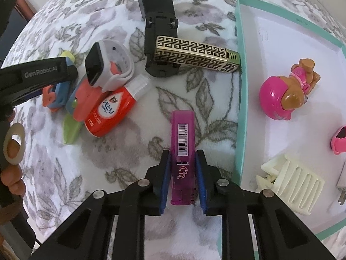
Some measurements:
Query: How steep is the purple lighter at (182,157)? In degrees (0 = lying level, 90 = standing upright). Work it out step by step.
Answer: Ends: lower (183,205); upper (182,110)
Axis, upper to lower (right, down, forward): x=-0.01, y=0.96, z=-0.27
Up: x=-0.12, y=-0.16, z=-0.98
Result: 7 degrees
